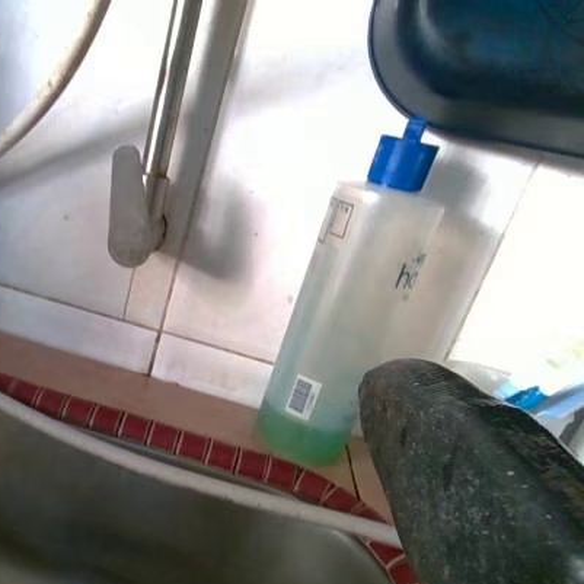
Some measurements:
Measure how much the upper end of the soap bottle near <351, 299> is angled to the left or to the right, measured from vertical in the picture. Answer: Right by 21°.
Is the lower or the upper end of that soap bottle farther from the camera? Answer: Lower.
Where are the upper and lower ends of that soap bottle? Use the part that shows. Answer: <420, 119> and <289, 459>
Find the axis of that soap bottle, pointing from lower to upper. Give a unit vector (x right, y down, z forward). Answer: x=0.31, y=-0.94, z=-0.16
